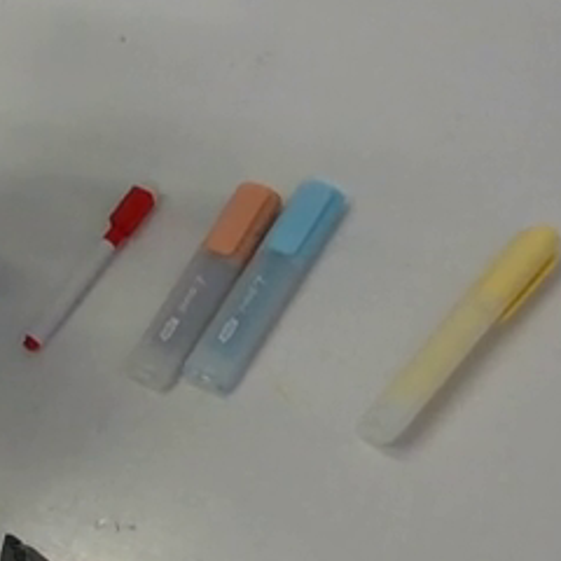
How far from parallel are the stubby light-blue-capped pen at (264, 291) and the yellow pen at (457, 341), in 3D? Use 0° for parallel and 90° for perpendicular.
9 degrees

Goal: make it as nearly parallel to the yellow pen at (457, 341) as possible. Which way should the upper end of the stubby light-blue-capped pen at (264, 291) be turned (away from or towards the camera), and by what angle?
Turn it 6 degrees towards the camera

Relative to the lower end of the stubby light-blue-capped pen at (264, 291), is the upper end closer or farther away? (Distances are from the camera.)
Farther away

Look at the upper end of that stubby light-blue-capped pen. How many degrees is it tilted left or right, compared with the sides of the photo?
33 degrees right

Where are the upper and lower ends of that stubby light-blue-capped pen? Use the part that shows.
(331, 186) and (202, 389)

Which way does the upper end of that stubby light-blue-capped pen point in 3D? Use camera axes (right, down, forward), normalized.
(0.47, -0.80, 0.37)

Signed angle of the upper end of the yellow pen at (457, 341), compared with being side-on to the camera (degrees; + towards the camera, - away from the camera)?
-18

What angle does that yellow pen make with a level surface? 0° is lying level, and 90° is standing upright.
6 degrees

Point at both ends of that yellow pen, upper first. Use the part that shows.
(554, 229) and (370, 442)

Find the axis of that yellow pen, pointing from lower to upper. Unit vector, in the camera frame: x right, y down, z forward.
(0.59, -0.76, 0.27)

